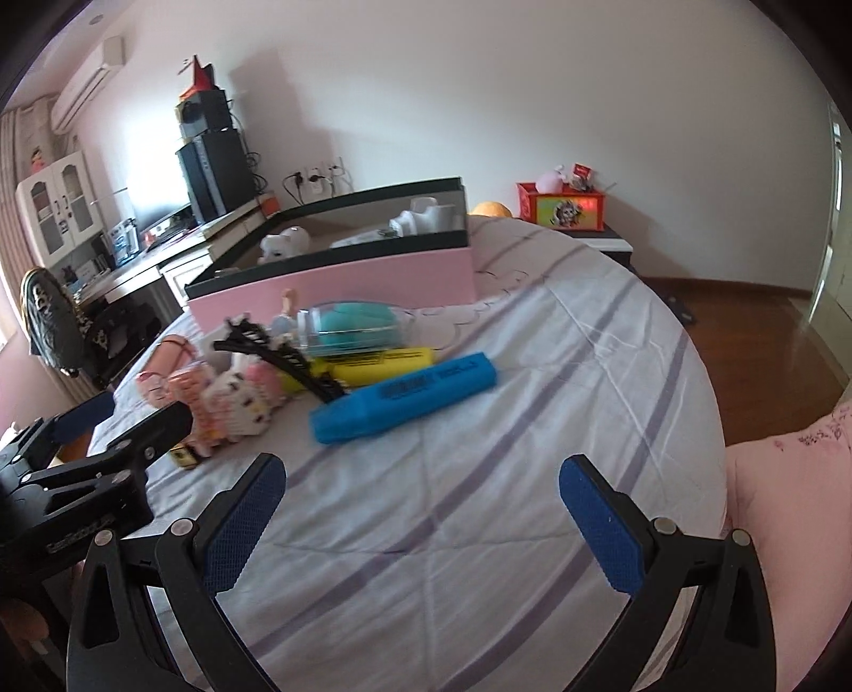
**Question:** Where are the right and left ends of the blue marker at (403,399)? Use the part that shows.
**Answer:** (493,363) and (314,433)

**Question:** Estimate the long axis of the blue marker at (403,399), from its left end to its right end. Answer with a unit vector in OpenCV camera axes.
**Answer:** x=0.91, y=-0.33, z=0.23

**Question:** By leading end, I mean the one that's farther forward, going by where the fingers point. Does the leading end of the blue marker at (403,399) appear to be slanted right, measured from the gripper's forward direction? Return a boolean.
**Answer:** true

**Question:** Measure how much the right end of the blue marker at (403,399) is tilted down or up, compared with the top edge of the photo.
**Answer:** up by 21°

